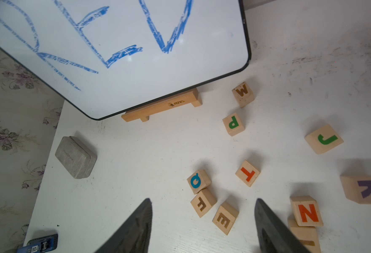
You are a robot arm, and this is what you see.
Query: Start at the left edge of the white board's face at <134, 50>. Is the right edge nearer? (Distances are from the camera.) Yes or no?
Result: Yes.
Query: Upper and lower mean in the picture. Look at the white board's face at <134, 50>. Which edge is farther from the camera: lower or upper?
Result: Lower.
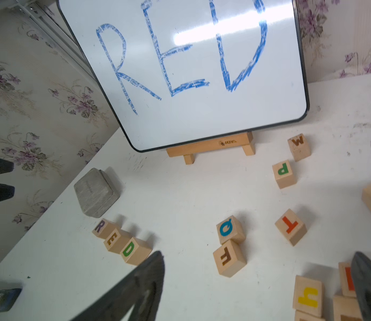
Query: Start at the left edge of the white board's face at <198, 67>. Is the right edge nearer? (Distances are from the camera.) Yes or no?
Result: Yes.
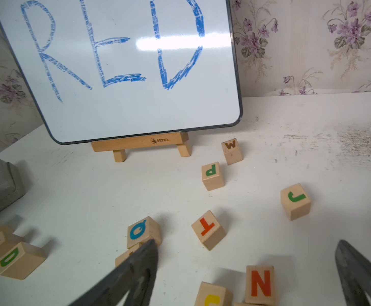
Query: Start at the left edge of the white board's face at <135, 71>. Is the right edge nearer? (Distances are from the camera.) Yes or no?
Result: Yes.
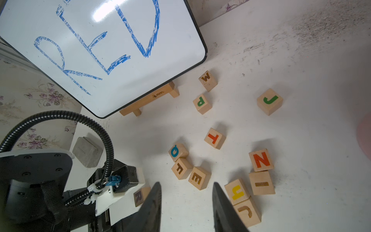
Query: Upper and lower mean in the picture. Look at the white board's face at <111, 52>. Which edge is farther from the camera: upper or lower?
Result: Lower.
